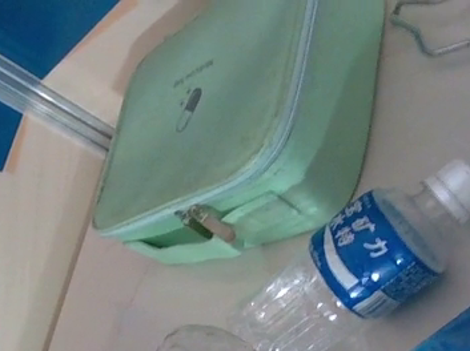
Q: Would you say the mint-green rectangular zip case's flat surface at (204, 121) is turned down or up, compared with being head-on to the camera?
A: up
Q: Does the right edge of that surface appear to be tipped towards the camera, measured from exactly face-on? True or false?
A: true
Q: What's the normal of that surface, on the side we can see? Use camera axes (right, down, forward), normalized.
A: x=-0.72, y=-0.46, z=-0.53
